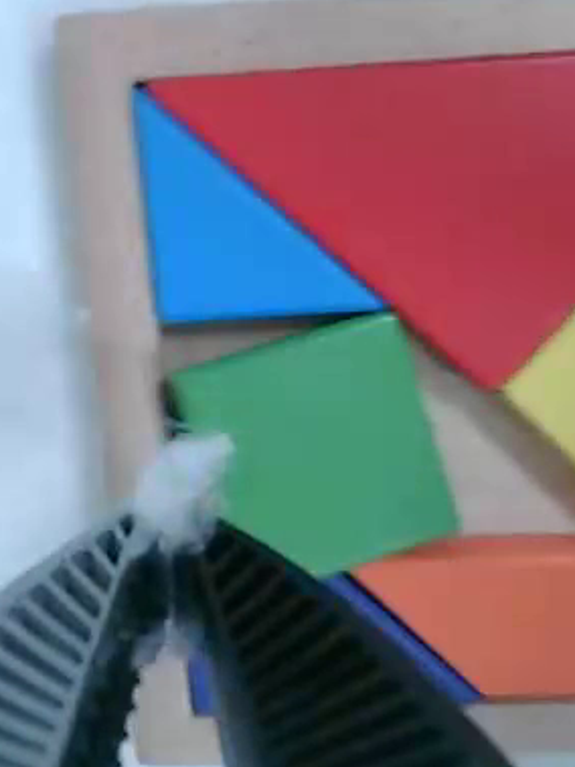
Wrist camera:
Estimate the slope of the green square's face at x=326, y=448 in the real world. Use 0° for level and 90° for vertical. 4 degrees
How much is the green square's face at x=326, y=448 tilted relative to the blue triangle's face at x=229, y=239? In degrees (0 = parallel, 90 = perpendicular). 4 degrees
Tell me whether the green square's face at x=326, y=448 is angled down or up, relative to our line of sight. Down
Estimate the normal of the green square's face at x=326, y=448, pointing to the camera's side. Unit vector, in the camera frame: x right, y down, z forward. [0.09, 0.21, -0.97]
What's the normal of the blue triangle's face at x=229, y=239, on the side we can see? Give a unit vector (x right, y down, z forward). [0.02, 0.23, -0.97]
